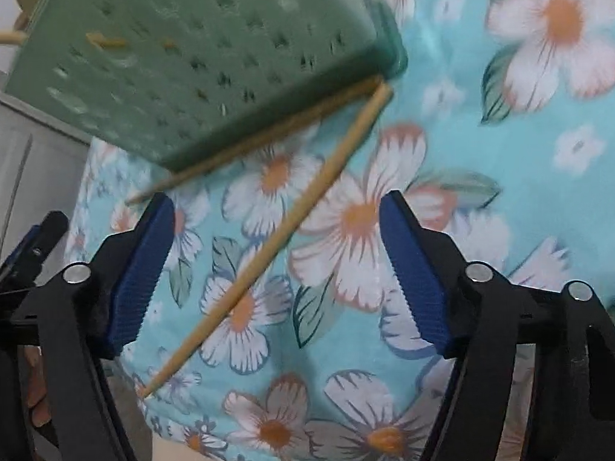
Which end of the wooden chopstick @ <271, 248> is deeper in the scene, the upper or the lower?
Lower
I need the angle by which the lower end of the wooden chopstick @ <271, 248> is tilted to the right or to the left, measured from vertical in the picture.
38 degrees left
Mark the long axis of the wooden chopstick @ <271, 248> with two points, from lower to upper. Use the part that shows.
<142, 398> and <390, 85>
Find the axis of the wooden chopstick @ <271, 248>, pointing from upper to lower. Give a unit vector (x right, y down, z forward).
[-0.58, 0.76, 0.28]
